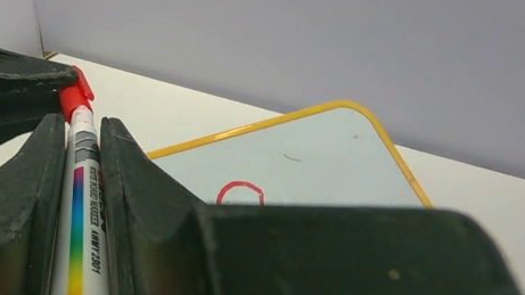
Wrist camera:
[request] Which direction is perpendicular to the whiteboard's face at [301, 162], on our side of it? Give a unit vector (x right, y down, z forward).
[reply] [0.31, -0.39, -0.87]
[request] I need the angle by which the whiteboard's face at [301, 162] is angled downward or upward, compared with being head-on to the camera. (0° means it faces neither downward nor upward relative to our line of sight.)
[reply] 23 degrees up
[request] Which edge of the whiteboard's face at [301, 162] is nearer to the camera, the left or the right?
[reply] left
